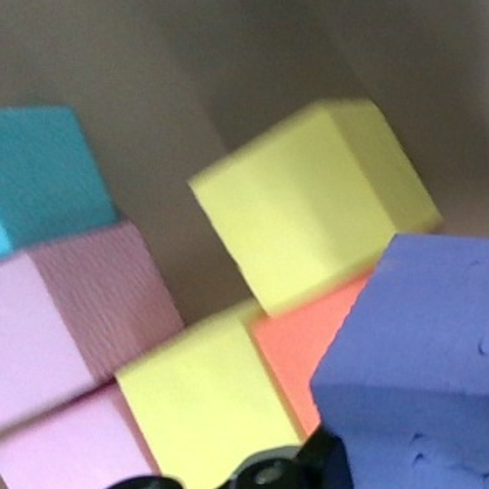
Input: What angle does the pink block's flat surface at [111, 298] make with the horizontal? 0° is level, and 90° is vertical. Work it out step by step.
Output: Normal (right, down, forward): [0.77, -0.35, -0.54]
Up: [-0.48, 0.20, -0.86]
Result: 89°
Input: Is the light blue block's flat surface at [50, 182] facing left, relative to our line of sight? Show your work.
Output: Normal (right, down, forward): [0.79, -0.30, -0.53]
Result: Nope
